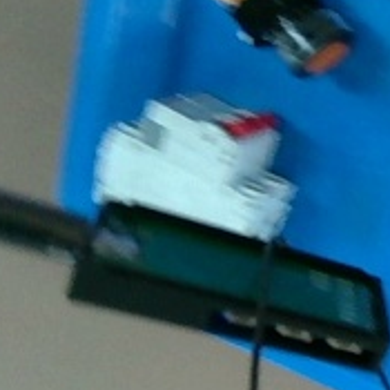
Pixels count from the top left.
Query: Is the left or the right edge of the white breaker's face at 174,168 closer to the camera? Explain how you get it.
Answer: Normal (right, down, forward): x=-0.53, y=0.27, z=-0.80
Result: Right.
